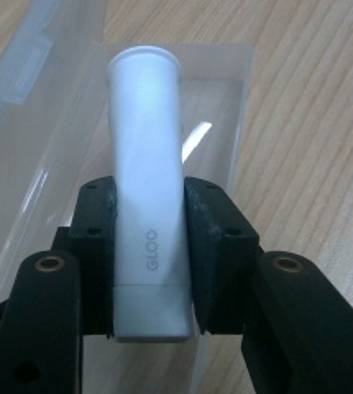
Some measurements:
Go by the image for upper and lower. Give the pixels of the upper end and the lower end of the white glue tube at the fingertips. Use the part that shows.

column 140, row 46 and column 155, row 340

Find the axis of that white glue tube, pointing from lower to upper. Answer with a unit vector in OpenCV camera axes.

(-0.07, -0.94, 0.32)

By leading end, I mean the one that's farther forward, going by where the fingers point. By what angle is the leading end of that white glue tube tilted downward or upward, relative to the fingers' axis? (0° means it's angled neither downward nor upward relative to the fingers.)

53 degrees upward

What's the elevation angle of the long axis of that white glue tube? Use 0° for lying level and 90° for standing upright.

8 degrees

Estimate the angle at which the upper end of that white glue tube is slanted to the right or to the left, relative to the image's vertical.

3 degrees to the left

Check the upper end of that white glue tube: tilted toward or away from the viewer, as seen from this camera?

away from the viewer

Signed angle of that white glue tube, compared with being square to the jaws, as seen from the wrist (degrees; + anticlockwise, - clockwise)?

1

